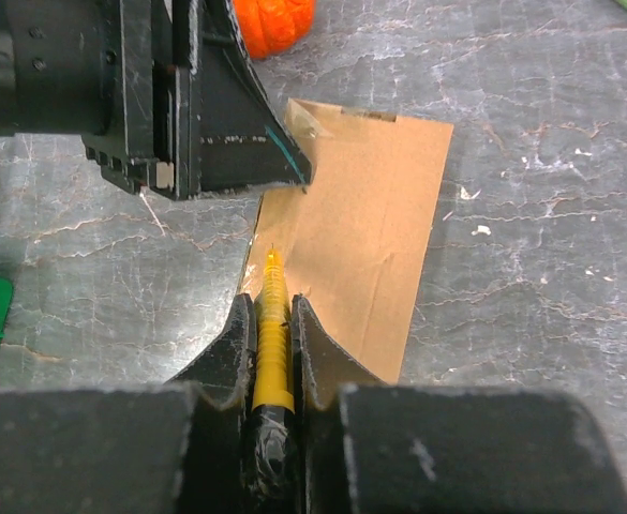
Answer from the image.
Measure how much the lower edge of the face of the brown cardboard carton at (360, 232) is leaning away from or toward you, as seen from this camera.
Away by 4 degrees.
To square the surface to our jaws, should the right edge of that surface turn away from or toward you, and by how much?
Turn it away from me by 14 degrees.
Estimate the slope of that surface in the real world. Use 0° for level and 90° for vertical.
14 degrees.
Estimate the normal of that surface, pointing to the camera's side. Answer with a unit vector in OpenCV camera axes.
x=-0.16, y=0.12, z=-0.98
